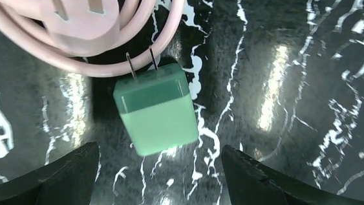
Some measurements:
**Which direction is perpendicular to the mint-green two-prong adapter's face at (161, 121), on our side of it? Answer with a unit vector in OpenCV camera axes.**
(0.16, 0.41, -0.90)

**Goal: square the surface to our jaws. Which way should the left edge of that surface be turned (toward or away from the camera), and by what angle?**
turn it away from the camera by 6 degrees

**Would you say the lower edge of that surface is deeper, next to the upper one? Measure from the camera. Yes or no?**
yes

